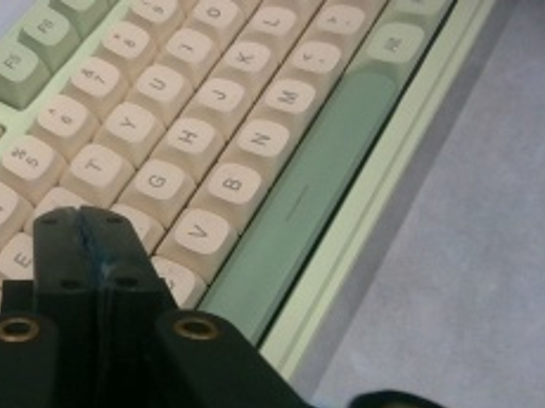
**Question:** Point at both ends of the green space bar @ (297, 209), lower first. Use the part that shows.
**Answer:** (226, 326) and (380, 72)

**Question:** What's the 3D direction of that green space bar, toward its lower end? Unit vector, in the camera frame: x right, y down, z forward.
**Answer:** [-0.40, 0.70, -0.59]

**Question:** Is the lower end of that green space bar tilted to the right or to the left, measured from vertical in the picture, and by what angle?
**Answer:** left by 31°

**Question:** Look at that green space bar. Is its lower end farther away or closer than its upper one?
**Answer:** closer

